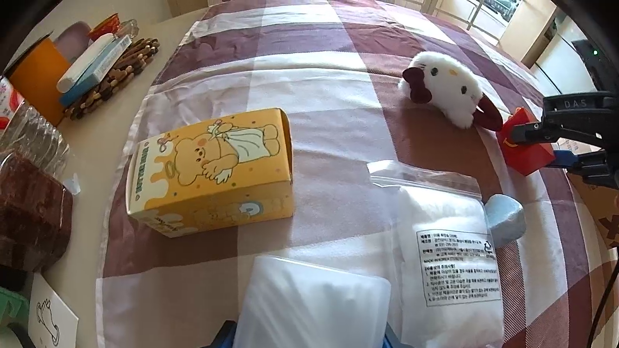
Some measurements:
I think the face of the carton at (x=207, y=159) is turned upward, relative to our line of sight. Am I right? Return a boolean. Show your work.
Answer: Normal (right, down, forward): x=0.07, y=-0.49, z=-0.87
Result: true
